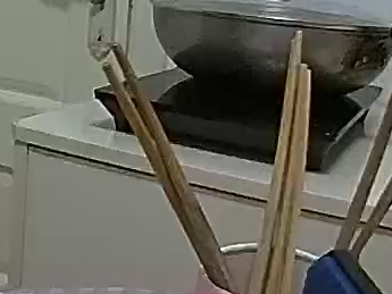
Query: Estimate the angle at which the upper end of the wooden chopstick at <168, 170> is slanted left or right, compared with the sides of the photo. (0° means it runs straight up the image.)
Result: left by 26 degrees
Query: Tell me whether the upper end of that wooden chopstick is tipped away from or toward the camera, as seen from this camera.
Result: toward the camera
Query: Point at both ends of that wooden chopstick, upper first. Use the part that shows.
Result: <108, 49> and <226, 291>
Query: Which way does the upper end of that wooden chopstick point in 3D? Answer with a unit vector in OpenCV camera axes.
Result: x=-0.39, y=-0.82, z=-0.41
